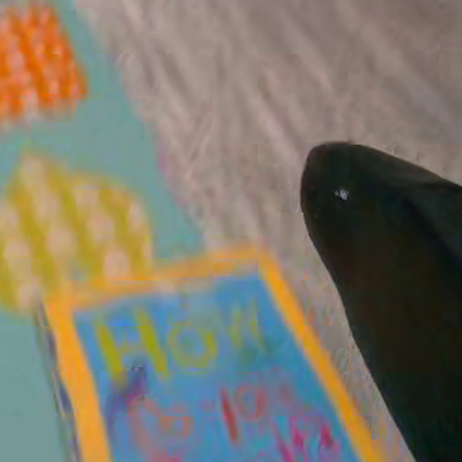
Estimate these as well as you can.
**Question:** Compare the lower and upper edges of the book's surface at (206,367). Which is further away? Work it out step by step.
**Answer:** Normal (right, down, forward): x=0.21, y=-0.54, z=-0.81
Result: the upper edge

